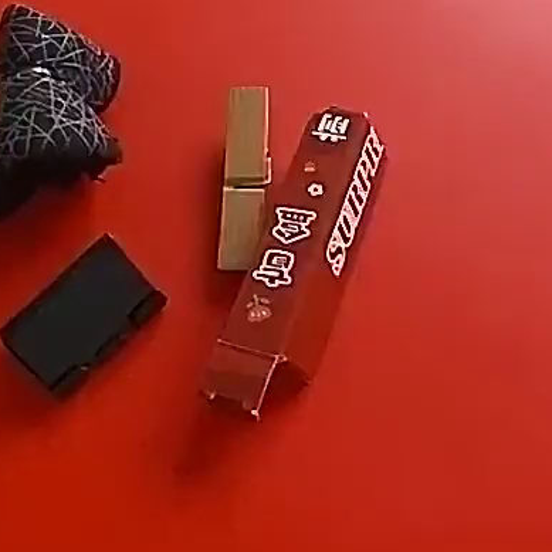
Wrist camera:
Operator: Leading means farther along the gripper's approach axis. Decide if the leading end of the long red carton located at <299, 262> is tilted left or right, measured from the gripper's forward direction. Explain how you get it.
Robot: Ends: upper <348, 110>; lower <247, 413>
Axis, lower to upper (right, down, forward): x=0.29, y=-0.85, z=0.43
Fingers: x=-0.07, y=-0.46, z=0.88
Result: right
